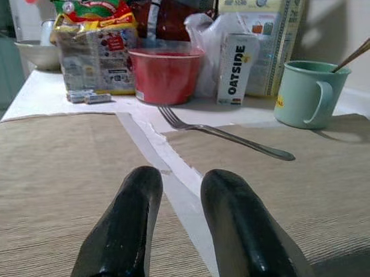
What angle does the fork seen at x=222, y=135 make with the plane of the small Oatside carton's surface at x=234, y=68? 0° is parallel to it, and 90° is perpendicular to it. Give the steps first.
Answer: Ends: right x=295, y=157; left x=155, y=115
Axis, left to right (right, down, forward): x=0.81, y=0.28, z=-0.52
Other normal: x=-0.01, y=0.51, z=-0.86
Result: 35°.
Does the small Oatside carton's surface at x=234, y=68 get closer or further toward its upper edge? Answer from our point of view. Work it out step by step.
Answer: Normal (right, down, forward): x=-0.01, y=0.51, z=-0.86
Result: Closer.
